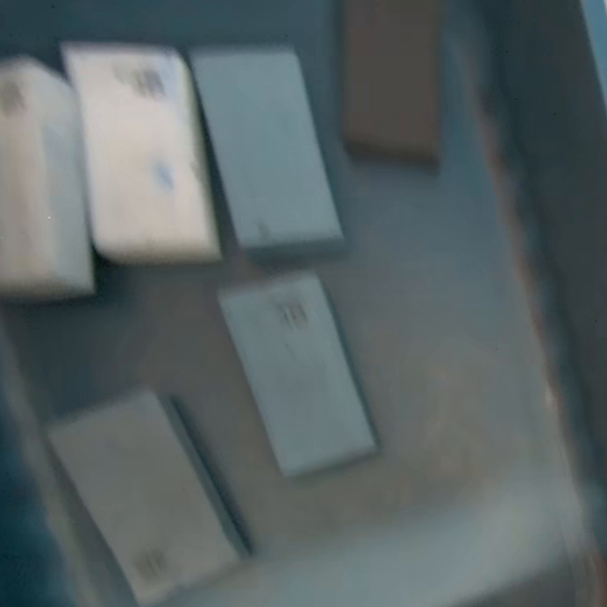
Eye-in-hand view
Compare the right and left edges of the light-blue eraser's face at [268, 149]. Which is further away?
left
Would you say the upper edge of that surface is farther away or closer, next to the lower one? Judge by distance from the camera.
farther away
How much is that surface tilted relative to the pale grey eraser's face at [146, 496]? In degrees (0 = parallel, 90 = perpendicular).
1°
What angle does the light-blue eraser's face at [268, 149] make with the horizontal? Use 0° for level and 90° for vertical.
1°
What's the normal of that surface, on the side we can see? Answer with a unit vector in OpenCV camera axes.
[-0.20, -0.28, -0.94]
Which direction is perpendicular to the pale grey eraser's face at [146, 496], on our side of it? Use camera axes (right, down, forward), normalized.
[-0.19, -0.29, -0.94]
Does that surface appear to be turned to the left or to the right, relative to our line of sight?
left
